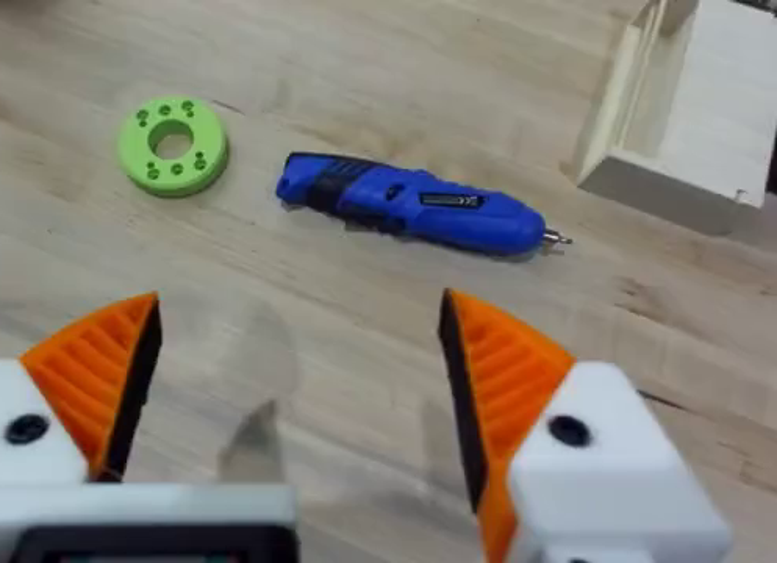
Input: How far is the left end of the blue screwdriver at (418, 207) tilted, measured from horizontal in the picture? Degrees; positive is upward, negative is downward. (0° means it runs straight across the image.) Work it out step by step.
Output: Ends: left (280, 173); right (570, 244)
Result: 14
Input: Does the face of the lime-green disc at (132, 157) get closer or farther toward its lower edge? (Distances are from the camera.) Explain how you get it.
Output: Normal (right, down, forward): (0.17, -0.30, -0.94)
Result: Closer.
